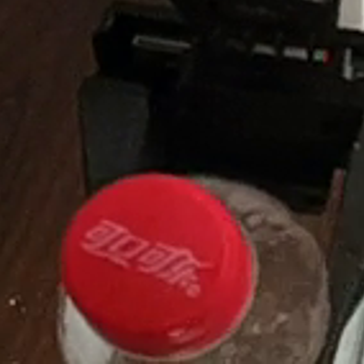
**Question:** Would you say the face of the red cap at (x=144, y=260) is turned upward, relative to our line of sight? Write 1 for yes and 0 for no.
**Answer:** 1

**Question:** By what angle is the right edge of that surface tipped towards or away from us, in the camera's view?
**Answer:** towards by 8 deg

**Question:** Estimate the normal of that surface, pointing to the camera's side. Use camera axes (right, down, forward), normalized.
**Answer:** [-0.10, -0.24, -0.97]

